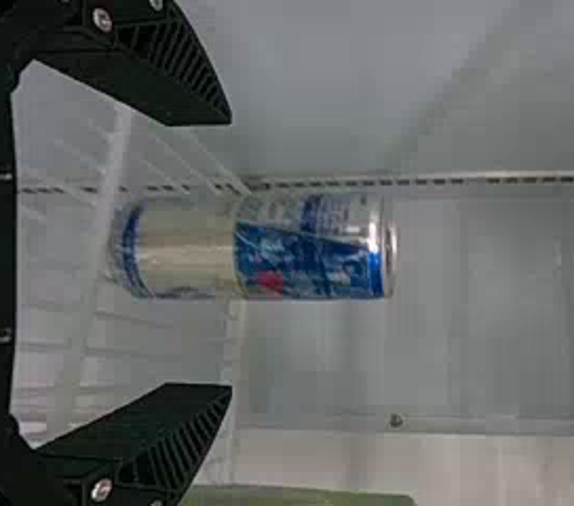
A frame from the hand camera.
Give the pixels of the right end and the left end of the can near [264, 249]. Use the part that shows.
[395, 244] and [110, 255]
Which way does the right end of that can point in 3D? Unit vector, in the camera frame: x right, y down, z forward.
(0.95, -0.04, -0.31)
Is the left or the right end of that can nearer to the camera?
right
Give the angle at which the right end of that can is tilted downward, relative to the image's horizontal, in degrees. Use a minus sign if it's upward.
-2
